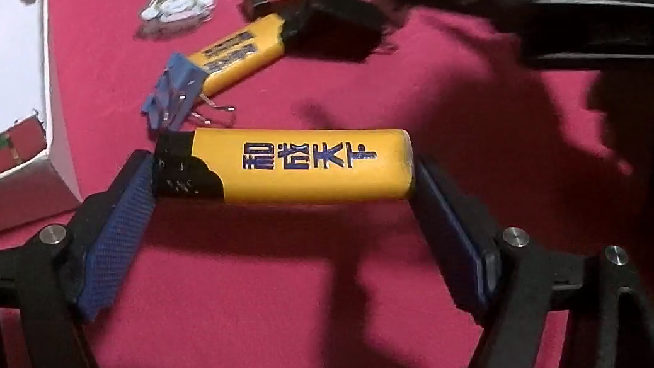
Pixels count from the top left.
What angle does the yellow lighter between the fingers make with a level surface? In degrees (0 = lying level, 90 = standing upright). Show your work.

Ends: left <153, 162>; right <413, 164>
Axis, right to left (right, down, forward): (-0.99, 0.01, -0.13)
Up: (0.19, -0.43, -0.88)
Result: 4 degrees

